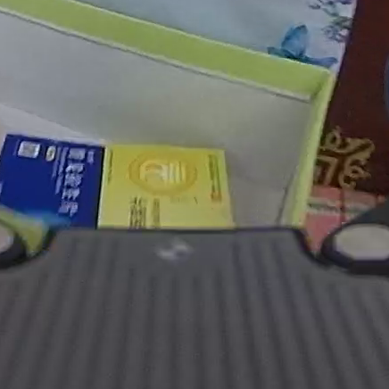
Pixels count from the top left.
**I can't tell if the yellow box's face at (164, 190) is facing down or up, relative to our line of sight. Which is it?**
Up

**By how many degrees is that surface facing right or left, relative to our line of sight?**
Right by 6°

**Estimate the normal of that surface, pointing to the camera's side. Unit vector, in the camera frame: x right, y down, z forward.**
(0.10, -0.70, -0.71)

